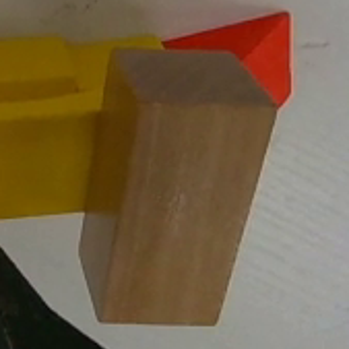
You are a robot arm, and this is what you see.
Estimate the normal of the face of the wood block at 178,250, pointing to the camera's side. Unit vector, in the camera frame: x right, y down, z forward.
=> x=0.18, y=0.51, z=-0.84
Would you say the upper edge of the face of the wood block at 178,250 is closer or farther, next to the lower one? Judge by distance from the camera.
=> closer
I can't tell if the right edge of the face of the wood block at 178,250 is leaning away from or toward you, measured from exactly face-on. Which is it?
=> away
